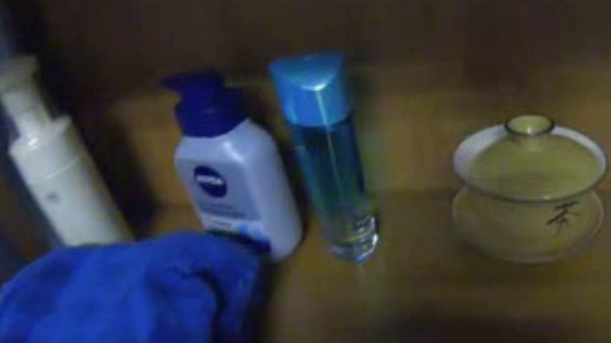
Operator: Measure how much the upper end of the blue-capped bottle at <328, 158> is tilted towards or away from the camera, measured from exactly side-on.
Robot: Towards by 37 deg.
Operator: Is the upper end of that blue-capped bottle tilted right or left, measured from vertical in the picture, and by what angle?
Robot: Left by 16 deg.
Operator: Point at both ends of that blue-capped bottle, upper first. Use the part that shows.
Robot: <301, 54> and <359, 262>
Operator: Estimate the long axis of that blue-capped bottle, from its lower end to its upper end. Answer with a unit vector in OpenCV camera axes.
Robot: [-0.23, -0.78, -0.59]
